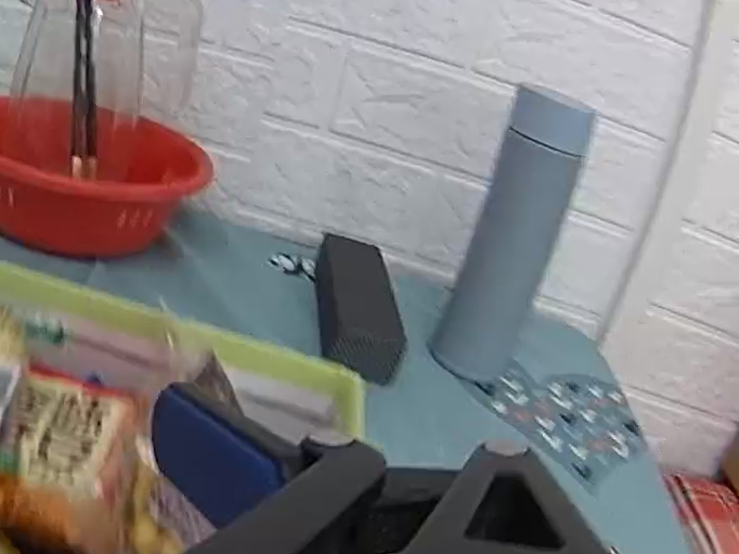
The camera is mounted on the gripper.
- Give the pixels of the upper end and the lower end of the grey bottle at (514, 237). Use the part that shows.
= (556, 94) and (460, 376)
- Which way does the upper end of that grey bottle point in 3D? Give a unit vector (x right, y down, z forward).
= x=0.31, y=-0.89, z=-0.33
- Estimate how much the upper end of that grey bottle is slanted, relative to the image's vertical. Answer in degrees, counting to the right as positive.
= 19
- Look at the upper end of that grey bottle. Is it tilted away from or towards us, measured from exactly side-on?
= towards
